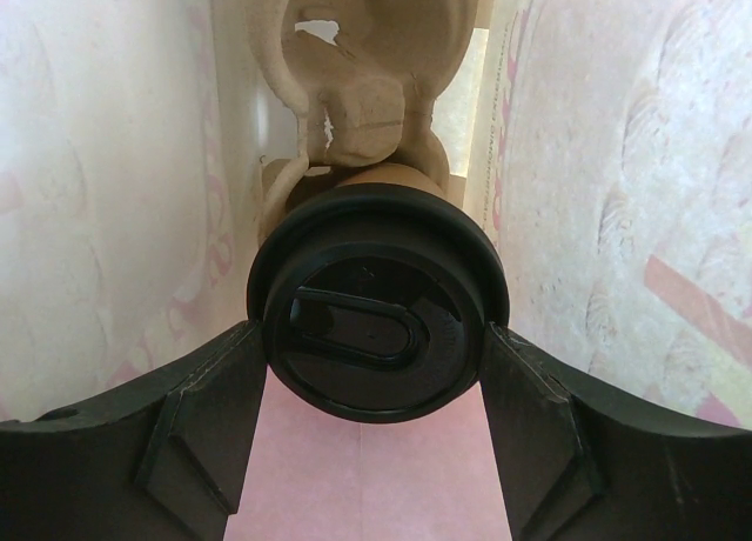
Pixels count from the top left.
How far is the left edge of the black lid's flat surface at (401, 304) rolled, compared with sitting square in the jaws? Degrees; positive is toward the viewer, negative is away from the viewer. -9
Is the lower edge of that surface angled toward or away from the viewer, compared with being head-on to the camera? away from the viewer
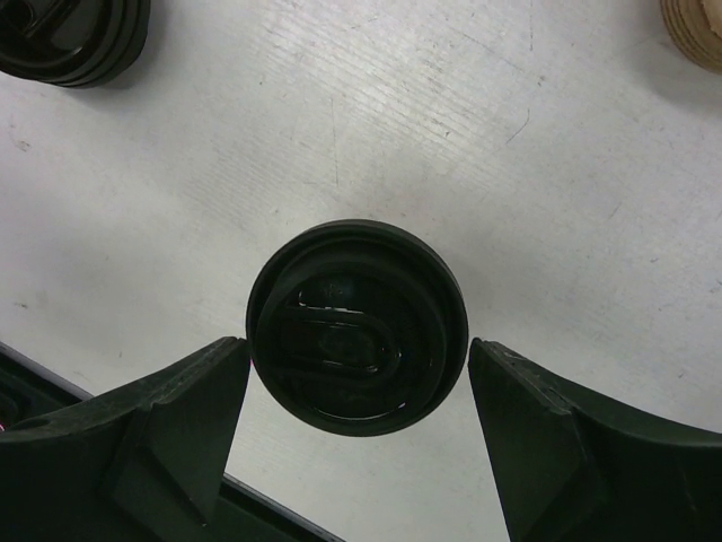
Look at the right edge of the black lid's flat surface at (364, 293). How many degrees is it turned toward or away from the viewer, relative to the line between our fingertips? 5 deg toward the viewer
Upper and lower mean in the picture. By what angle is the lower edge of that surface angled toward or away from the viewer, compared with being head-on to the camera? 19 deg away from the viewer
